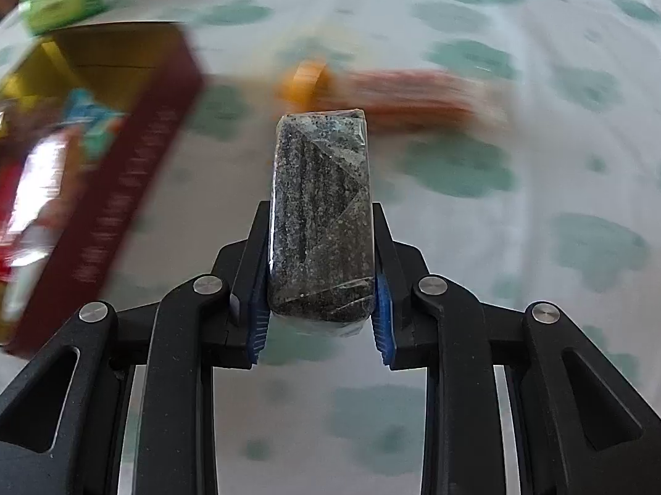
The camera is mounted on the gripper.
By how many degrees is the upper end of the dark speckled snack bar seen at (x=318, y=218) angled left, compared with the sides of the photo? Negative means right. 0
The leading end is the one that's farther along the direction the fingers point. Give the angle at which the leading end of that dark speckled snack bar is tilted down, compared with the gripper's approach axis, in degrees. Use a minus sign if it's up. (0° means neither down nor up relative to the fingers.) -40
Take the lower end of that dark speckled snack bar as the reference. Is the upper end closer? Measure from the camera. No.
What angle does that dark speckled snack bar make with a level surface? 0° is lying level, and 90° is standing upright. 6 degrees.
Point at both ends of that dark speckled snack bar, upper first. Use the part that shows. (x=318, y=110) and (x=318, y=324)
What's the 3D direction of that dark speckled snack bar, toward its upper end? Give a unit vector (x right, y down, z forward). x=-0.02, y=-0.97, z=0.26
